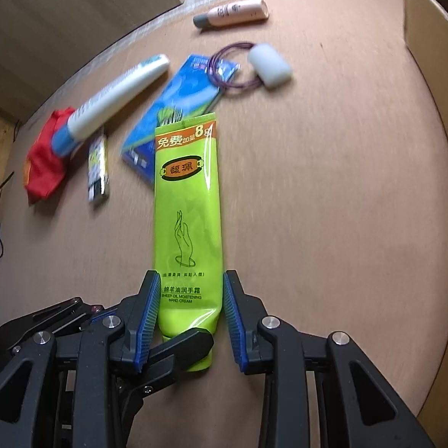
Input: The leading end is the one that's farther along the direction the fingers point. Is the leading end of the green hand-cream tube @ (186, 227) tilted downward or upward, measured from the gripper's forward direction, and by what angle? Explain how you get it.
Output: Ends: upper (180, 113); lower (191, 340)
Axis, lower to upper (right, down, forward): x=-0.09, y=-0.96, z=0.26
Fingers: x=-0.14, y=-0.29, z=0.95
Result: 58 degrees upward
